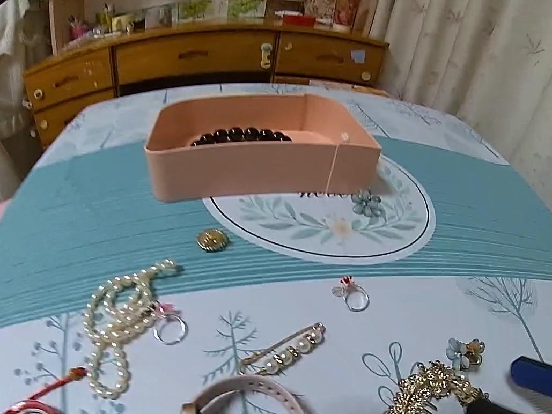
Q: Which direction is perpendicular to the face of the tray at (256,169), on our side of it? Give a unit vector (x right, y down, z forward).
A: x=0.14, y=0.61, z=-0.78
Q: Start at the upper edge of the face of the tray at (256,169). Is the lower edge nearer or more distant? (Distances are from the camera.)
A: more distant
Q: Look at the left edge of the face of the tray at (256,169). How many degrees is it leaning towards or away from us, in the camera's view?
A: towards by 6 degrees
